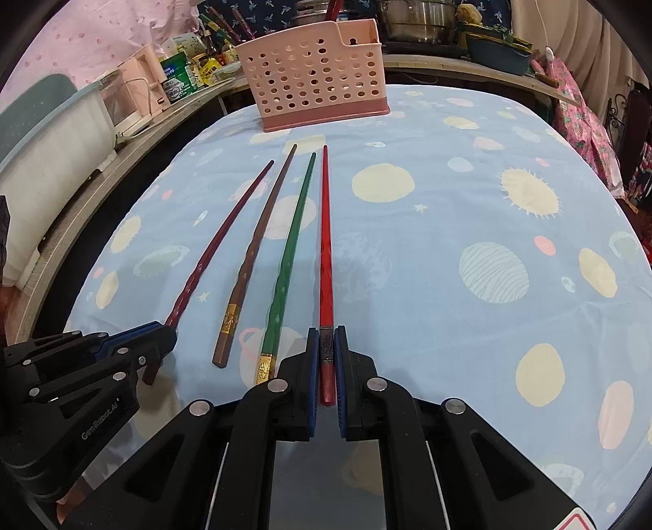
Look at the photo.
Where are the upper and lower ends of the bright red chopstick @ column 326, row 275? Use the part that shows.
column 325, row 145 and column 327, row 406
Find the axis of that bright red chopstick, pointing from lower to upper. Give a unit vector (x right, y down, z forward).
x=-0.01, y=-0.78, z=0.63
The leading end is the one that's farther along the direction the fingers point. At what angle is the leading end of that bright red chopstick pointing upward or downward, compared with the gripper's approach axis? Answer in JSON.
{"direction": "up", "degrees": 38}
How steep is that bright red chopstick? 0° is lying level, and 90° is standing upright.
2 degrees
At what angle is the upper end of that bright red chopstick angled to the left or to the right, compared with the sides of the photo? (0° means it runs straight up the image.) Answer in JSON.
{"direction": "none", "degrees": 0}
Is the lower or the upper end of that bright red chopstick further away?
upper
